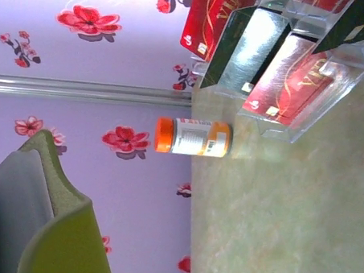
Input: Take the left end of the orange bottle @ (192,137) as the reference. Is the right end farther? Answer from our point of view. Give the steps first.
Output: Ends: right (231,141); left (155,133)
Axis, left to right (right, down, forward): [0.97, 0.11, 0.21]
Result: Yes
